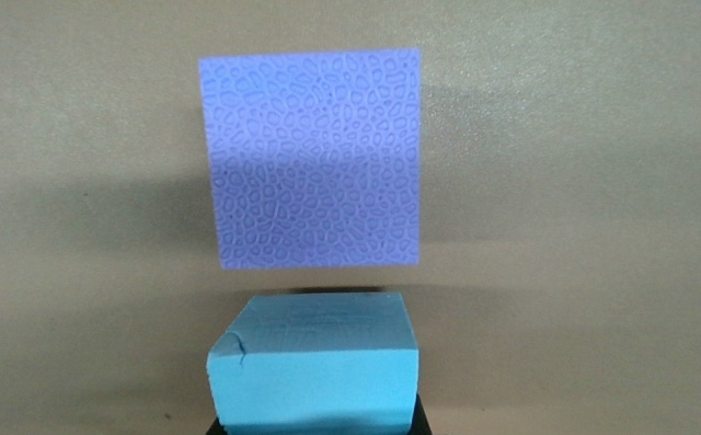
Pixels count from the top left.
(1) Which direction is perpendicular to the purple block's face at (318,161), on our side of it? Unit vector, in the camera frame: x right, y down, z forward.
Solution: [-0.07, 0.18, -0.98]
